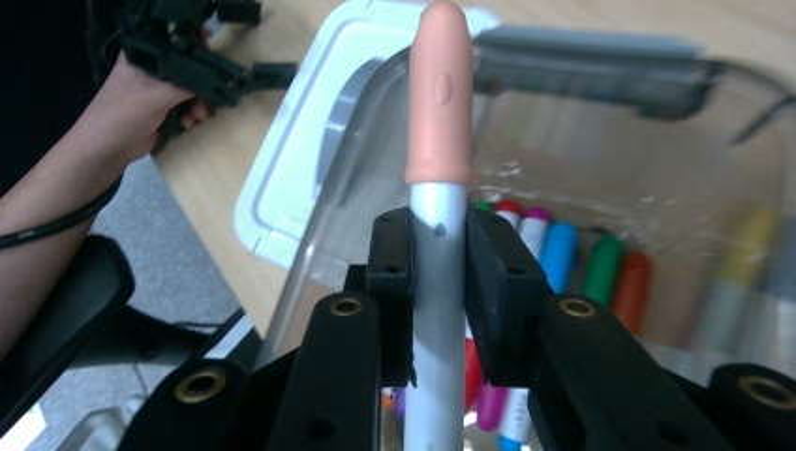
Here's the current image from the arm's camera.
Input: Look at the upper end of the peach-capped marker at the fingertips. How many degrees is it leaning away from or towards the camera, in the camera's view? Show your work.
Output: Ends: upper column 443, row 2; lower column 437, row 450
Axis, lower to upper (right, down, forward): [0.02, -1.00, 0.08]
Result: away from the camera by 6 degrees
